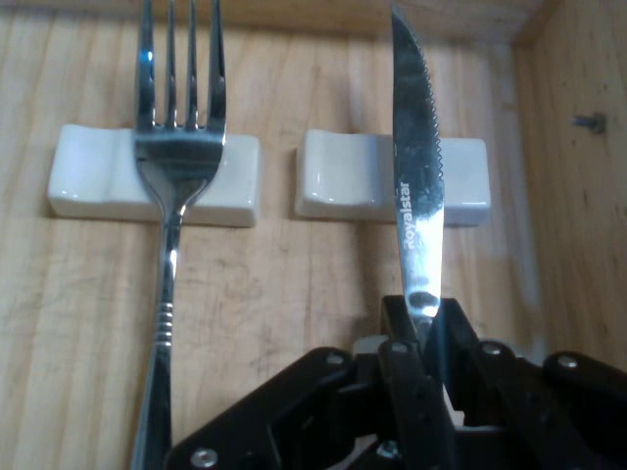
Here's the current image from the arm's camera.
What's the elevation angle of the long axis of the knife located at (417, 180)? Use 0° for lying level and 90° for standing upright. 3°.
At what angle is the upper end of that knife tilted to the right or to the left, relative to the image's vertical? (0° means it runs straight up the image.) To the left by 3°.
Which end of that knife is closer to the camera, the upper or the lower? The lower end.
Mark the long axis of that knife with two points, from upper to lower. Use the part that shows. (407, 3) and (427, 347)
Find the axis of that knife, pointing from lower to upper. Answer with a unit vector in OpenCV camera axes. [0.00, -0.95, 0.31]
